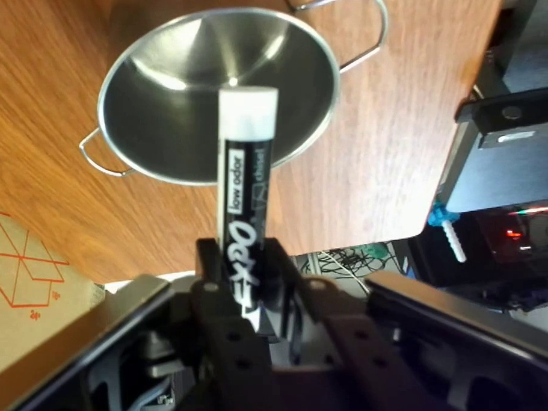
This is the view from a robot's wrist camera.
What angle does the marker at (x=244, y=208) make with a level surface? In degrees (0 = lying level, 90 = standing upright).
34°
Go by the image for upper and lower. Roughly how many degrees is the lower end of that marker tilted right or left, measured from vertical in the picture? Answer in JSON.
{"direction": "none", "degrees": 0}
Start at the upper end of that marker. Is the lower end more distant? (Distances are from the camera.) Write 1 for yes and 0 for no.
1
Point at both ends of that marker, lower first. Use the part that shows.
(x=244, y=328) and (x=244, y=86)
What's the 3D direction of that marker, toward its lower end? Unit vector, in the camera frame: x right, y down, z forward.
x=-0.03, y=0.92, z=0.39
